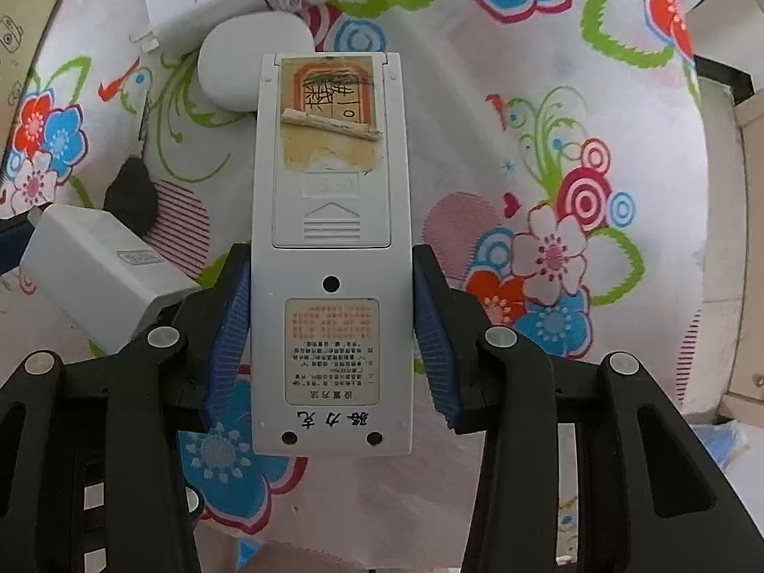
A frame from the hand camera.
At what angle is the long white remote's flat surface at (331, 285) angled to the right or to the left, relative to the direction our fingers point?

3 degrees left

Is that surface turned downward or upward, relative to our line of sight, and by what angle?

2 degrees down

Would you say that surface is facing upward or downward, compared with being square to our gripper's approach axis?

Up

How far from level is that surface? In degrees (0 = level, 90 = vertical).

4 degrees

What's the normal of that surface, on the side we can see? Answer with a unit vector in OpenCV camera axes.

x=0.08, y=0.03, z=-1.00

